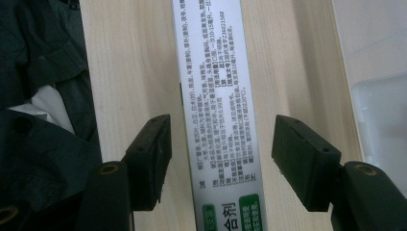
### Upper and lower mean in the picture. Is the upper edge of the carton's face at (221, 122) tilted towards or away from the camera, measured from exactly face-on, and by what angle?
2 deg towards

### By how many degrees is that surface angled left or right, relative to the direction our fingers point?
3 deg right

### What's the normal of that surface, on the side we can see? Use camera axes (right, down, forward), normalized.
(0.06, -0.01, -1.00)

